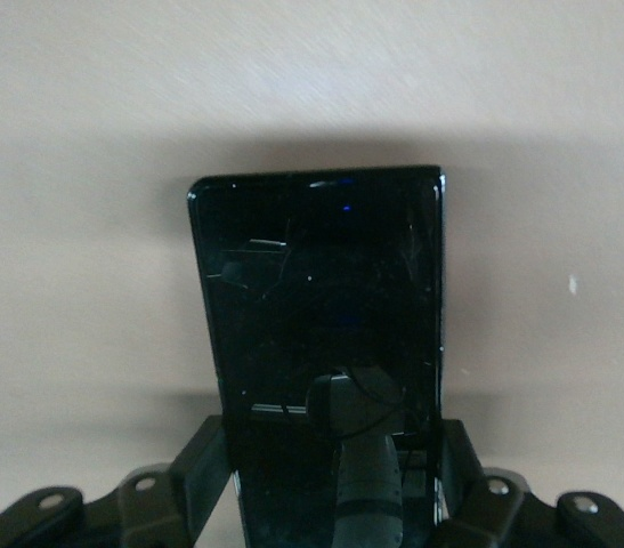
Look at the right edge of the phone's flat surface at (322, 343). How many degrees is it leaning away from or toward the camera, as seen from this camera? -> Toward the camera by 8°
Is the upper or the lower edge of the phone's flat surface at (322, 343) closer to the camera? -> The upper edge
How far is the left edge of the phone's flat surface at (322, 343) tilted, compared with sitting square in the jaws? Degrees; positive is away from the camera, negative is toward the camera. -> 2
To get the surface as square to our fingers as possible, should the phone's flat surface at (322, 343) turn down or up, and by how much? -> Turn it up by 10°
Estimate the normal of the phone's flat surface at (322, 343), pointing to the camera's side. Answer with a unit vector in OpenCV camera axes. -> (-0.15, 0.29, -0.95)
